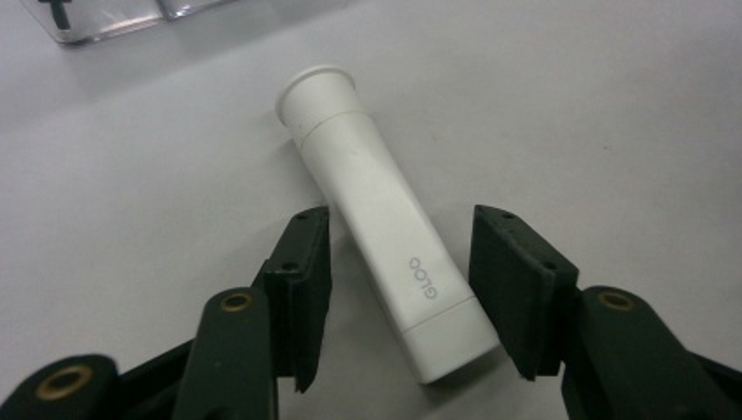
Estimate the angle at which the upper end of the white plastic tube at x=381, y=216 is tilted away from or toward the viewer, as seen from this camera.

25 degrees away

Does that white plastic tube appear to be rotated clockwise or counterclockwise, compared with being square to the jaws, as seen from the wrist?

CCW

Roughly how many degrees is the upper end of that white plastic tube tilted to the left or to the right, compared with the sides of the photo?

29 degrees left

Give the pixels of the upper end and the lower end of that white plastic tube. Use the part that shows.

x=301, y=73 and x=464, y=363

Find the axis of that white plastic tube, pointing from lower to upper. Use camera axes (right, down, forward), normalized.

x=-0.45, y=-0.81, z=0.38

